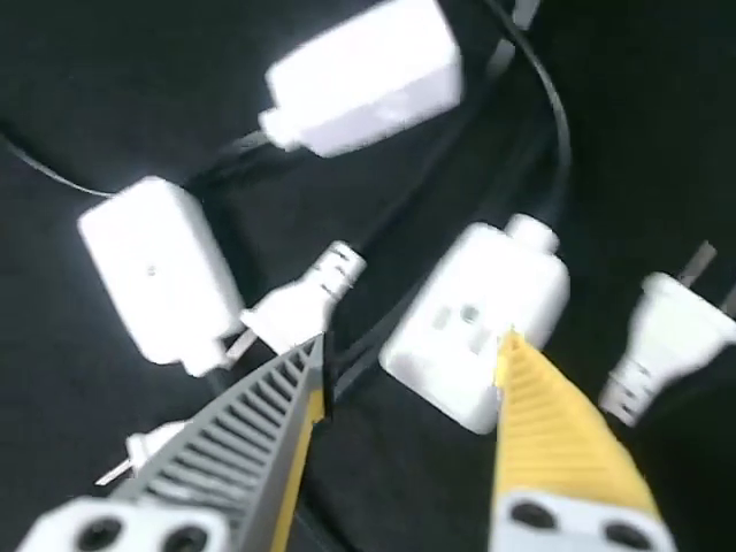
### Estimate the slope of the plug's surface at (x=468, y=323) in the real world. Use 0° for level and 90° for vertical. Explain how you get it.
Normal (right, down, forward): [-0.15, -0.14, -0.98]
Up: [-0.10, -0.09, -0.99]
Result: 4 degrees

